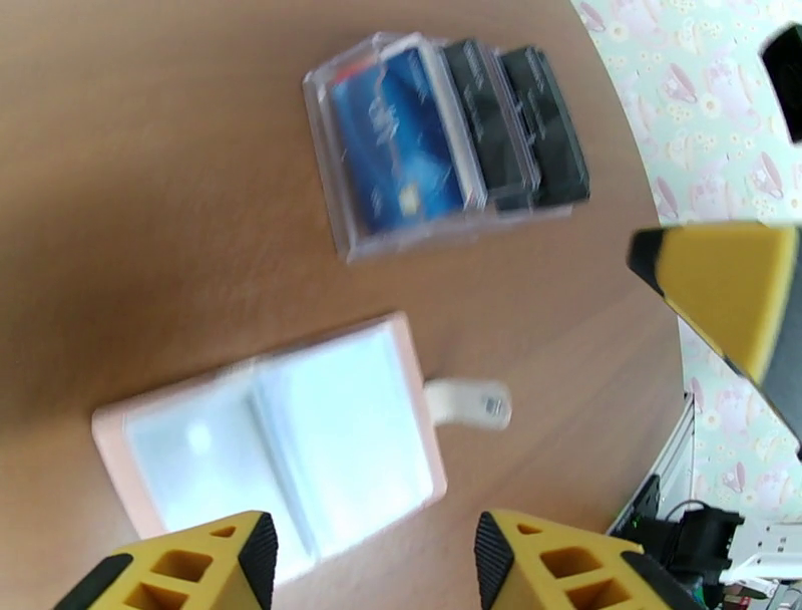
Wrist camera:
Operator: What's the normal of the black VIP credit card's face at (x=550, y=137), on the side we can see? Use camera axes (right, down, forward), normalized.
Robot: (-0.33, 0.12, -0.93)
